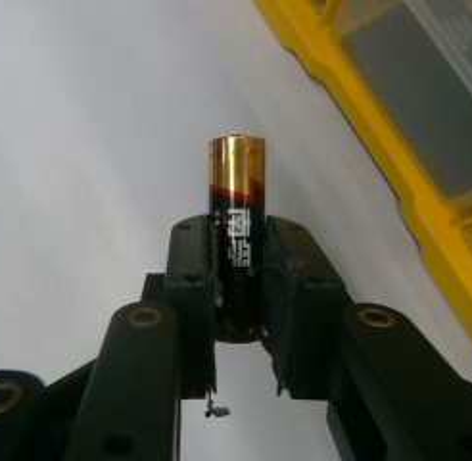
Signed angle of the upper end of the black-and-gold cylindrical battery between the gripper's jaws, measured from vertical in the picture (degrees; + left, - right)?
1
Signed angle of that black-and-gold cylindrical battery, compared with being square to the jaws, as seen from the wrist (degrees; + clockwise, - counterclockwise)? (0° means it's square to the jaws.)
-3
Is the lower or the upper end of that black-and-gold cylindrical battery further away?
Lower.
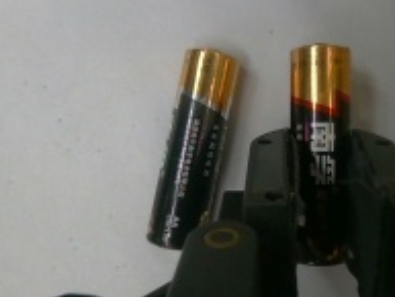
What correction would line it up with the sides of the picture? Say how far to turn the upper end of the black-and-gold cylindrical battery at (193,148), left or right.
Turn it 12° left.
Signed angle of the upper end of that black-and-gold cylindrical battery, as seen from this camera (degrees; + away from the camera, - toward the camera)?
-1
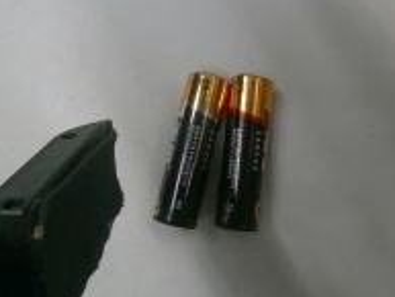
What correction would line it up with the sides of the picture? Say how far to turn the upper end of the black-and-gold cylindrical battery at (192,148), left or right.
Turn it 15° left.
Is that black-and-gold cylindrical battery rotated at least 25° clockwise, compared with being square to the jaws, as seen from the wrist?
Nope.
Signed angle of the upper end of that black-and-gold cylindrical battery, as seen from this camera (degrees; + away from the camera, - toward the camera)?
4
